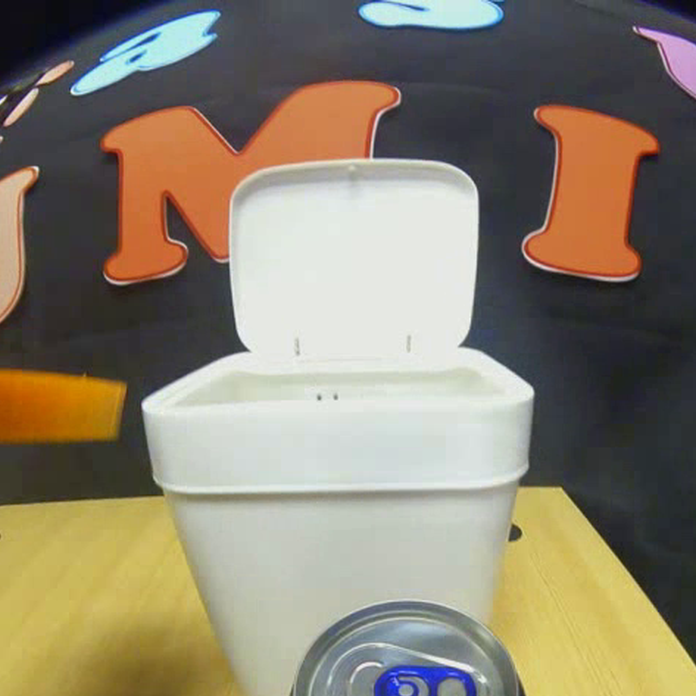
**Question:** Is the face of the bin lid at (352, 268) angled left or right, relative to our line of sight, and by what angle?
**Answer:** 4 deg left

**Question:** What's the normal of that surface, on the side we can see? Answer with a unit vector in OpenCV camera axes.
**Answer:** (-0.08, 0.18, -0.98)

